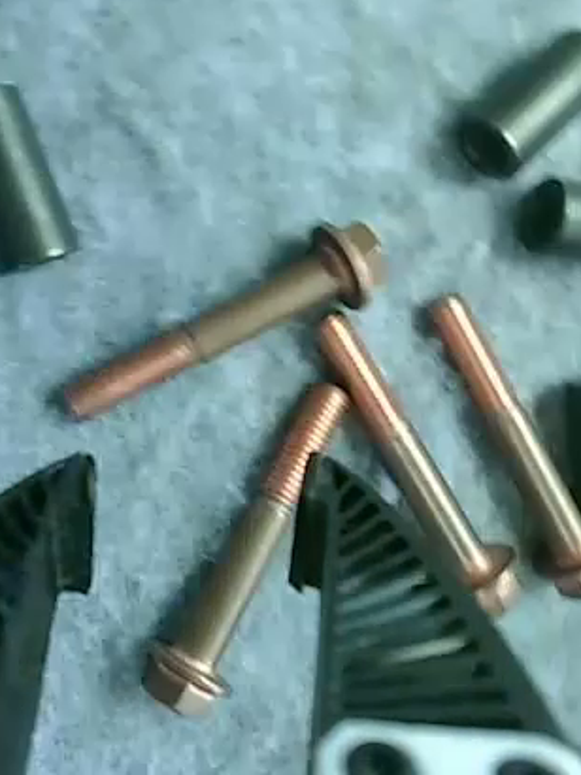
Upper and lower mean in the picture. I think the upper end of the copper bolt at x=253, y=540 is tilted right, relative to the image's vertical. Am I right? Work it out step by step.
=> Ends: upper x=334, y=387; lower x=167, y=706
Result: yep
